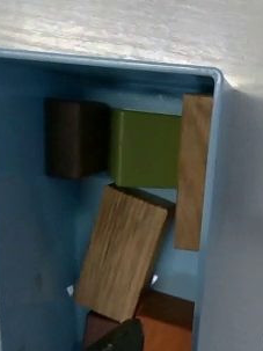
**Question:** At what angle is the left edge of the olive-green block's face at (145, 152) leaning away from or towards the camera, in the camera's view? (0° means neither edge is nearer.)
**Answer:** 5 degrees towards

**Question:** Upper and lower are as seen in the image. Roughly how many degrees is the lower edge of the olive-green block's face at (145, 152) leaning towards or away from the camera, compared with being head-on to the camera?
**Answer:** 4 degrees away

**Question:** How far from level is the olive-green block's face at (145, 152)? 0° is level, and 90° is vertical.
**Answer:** 20 degrees

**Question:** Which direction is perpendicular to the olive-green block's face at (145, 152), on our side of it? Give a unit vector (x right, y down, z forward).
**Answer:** [0.06, 0.12, -0.99]

